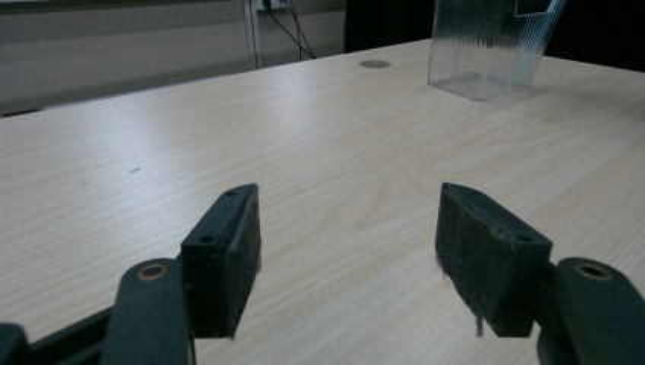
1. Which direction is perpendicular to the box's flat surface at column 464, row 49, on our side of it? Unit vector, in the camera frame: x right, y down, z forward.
x=-0.84, y=0.36, z=-0.41
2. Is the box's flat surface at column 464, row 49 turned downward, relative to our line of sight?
Yes
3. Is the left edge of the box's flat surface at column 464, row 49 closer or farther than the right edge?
Farther
